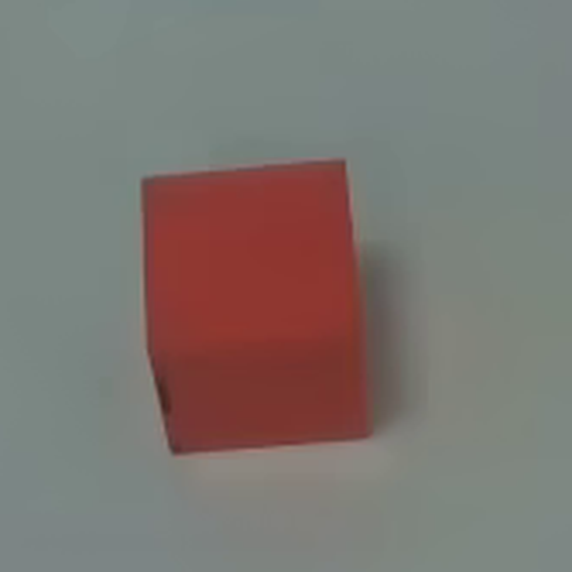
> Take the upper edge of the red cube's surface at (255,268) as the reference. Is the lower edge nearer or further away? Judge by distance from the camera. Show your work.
Normal (right, down, forward): [-0.04, -0.50, -0.87]
Result: Nearer.
